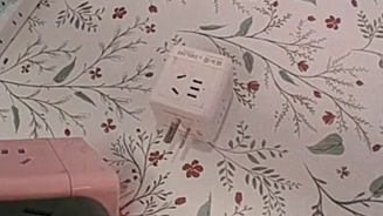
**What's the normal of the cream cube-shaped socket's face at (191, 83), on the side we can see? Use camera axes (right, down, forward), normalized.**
(-0.11, -0.41, -0.91)

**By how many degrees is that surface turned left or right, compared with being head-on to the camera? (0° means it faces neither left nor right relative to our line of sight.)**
7 degrees left

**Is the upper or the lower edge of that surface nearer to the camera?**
the lower edge

